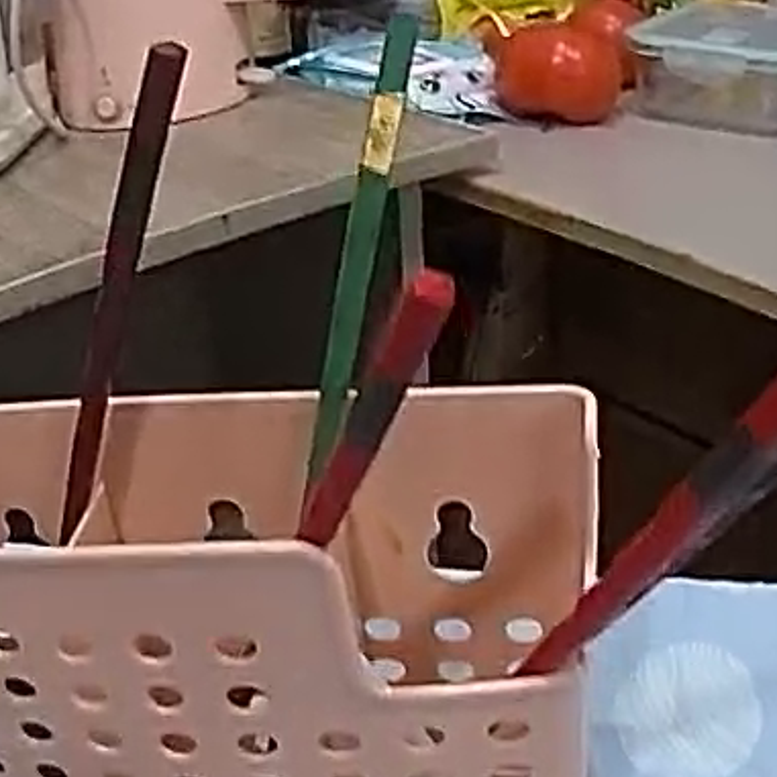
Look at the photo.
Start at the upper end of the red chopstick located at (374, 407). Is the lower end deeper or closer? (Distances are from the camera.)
deeper
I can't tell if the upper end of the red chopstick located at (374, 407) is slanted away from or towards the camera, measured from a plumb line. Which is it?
towards the camera
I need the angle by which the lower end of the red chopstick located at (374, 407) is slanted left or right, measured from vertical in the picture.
left by 26 deg
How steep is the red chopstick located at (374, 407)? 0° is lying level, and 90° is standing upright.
60 deg
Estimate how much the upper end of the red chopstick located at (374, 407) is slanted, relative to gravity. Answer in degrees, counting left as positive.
-24
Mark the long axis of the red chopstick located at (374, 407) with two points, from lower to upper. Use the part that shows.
(308, 543) and (442, 272)
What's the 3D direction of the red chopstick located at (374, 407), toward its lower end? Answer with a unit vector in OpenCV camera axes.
[-0.32, 0.66, 0.68]
